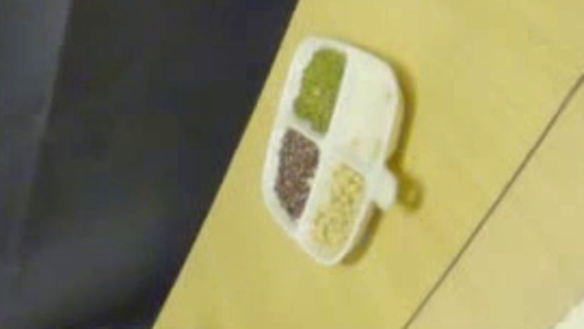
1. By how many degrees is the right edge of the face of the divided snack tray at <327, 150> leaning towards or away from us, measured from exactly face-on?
61 deg towards
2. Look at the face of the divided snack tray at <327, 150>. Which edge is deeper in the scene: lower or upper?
upper
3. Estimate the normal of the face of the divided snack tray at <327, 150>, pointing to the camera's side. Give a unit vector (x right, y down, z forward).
x=-0.89, y=-0.08, z=-0.44
